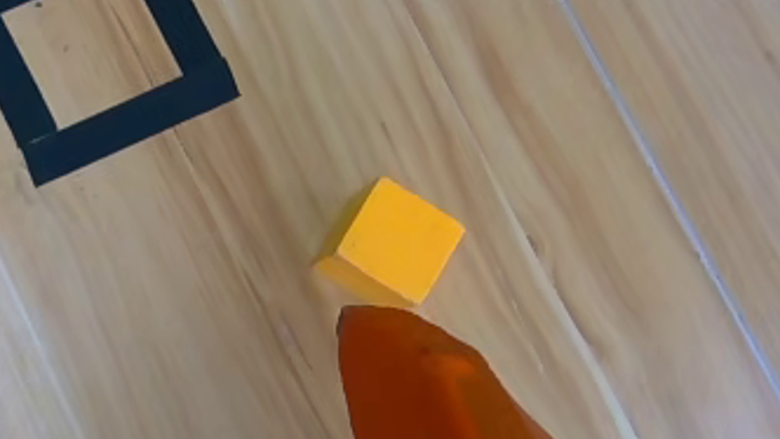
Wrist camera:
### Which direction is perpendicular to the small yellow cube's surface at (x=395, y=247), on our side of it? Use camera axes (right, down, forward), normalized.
[0.32, -0.18, -0.93]

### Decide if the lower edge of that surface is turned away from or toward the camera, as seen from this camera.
Toward.

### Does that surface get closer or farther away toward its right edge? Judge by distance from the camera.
Farther away.

